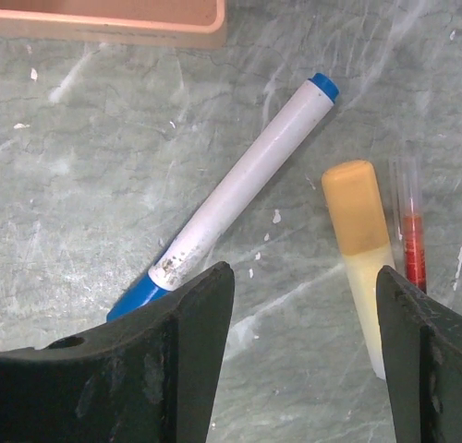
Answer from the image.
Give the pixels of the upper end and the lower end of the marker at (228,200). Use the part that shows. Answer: (330,79) and (120,329)
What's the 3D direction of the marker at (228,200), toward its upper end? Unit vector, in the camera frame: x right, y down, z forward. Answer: x=0.62, y=-0.75, z=-0.21
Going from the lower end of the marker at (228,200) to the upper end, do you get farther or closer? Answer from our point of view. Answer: closer
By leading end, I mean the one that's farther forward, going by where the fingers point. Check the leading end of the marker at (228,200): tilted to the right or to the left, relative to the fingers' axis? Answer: right
